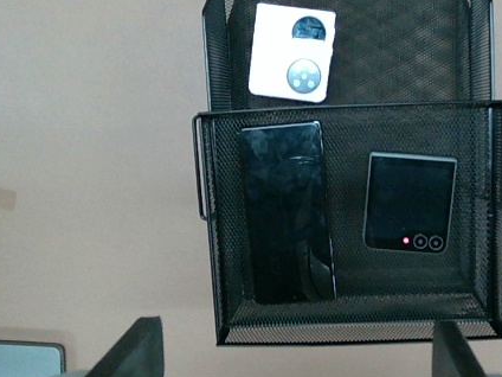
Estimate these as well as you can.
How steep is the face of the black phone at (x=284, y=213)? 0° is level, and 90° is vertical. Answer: 3°
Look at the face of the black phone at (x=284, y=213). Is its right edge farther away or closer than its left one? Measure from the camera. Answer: Closer
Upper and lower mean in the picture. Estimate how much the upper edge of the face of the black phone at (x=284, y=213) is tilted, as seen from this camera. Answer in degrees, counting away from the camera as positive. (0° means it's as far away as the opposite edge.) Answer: -16
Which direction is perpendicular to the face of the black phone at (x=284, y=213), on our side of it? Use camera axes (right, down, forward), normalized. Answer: x=-0.21, y=0.21, z=-0.95
